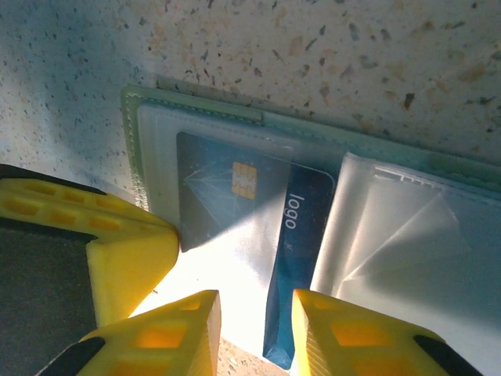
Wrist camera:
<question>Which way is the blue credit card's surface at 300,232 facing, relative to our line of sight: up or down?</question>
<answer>Down</answer>
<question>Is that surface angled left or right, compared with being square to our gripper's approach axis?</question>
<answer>Left</answer>
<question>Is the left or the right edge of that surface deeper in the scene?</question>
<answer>Left</answer>
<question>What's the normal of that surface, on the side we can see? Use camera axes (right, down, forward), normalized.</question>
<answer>[-0.54, 0.32, -0.78]</answer>
